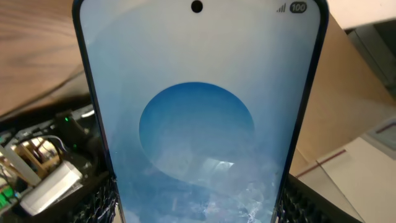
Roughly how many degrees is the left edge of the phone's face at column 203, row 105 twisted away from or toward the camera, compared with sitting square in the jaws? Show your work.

Normal (right, down, forward): (-0.05, 0.40, -0.92)
Line between the fingertips: (1.00, 0.01, -0.01)
Result: 2° away

